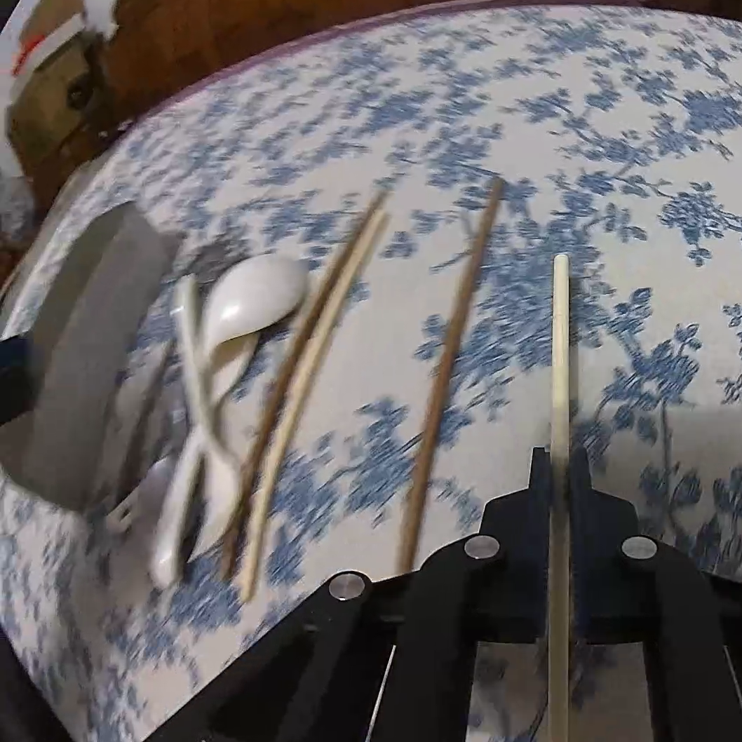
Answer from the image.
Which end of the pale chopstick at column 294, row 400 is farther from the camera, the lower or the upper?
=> Upper
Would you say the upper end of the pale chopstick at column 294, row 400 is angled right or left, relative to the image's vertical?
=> Right
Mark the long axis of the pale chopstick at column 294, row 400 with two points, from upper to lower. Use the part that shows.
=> column 382, row 211 and column 243, row 600
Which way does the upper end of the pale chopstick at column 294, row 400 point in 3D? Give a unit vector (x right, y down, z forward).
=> [0.32, -0.88, 0.34]
